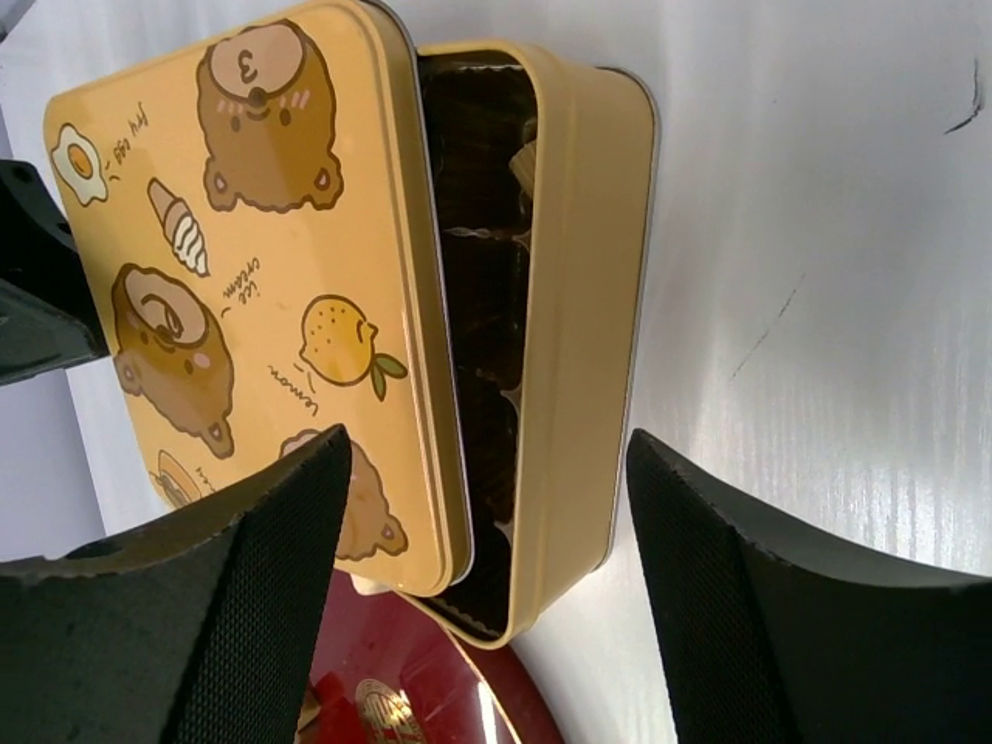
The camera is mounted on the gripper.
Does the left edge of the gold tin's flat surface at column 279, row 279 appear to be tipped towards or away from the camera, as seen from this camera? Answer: Away from the camera
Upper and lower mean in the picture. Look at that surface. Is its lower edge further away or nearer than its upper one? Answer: Further away
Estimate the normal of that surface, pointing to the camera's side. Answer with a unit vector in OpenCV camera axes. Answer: x=-0.58, y=0.30, z=-0.76
